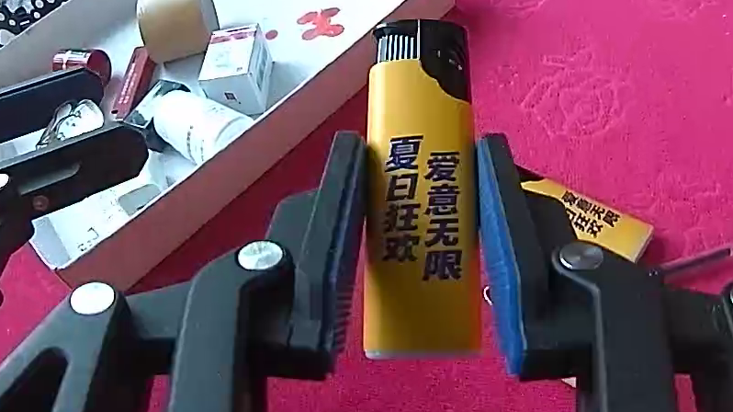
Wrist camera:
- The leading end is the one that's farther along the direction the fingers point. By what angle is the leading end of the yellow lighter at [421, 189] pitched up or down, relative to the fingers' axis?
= 37 degrees up
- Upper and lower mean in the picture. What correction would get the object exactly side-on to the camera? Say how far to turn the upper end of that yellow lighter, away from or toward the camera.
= Turn it 21 degrees toward the camera
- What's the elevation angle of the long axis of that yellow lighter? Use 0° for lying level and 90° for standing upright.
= 16 degrees
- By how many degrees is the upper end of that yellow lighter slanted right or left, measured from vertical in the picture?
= 0 degrees
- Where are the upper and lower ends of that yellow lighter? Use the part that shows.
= [421, 19] and [421, 357]
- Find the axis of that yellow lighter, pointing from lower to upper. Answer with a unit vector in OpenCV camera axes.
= [0.04, -0.95, 0.30]
